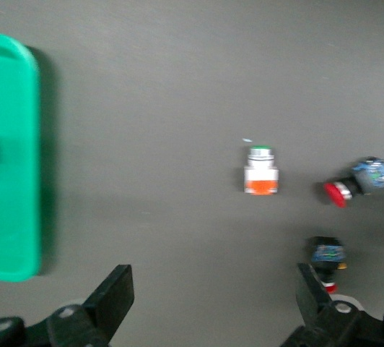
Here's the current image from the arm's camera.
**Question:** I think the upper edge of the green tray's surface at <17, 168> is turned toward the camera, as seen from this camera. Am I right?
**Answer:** yes

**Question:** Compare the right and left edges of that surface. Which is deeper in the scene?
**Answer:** left

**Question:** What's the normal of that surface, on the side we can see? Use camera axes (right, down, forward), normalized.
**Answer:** [-0.16, 0.24, -0.96]

